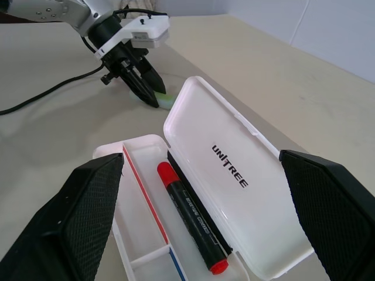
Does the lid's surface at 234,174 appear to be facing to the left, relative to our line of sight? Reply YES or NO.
YES
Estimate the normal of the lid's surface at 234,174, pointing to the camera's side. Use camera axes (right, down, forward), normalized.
[-0.74, -0.01, -0.67]
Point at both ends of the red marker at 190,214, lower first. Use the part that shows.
223,271 and 160,163
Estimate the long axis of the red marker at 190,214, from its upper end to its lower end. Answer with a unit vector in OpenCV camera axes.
[0.47, 0.65, -0.59]
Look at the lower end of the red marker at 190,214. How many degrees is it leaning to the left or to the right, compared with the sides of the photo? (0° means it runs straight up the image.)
30° right
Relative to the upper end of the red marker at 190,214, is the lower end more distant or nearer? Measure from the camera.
Nearer
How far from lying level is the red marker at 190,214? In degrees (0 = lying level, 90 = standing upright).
1°
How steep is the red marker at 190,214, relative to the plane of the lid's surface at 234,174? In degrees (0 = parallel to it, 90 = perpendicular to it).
2°
